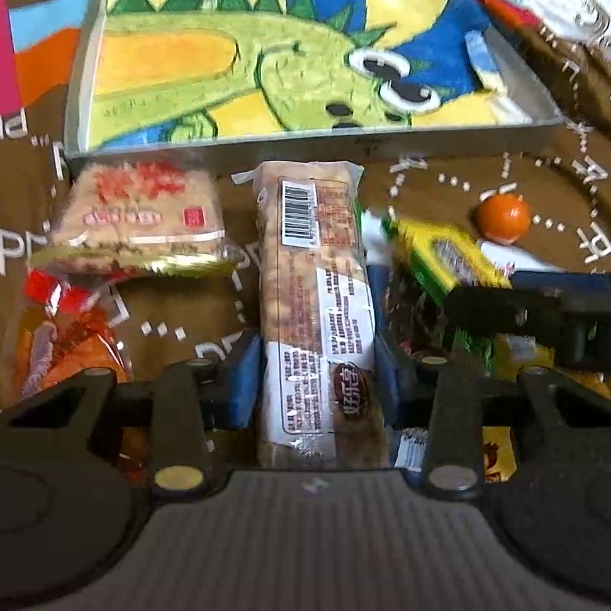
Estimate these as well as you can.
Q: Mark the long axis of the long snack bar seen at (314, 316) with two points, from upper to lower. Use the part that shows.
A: (307, 160) and (322, 470)
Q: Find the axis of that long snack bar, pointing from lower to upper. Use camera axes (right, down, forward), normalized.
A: (-0.03, -0.88, 0.47)
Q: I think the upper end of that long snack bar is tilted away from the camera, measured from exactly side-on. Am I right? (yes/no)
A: Yes.
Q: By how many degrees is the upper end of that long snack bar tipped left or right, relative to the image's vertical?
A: Left by 3 degrees.
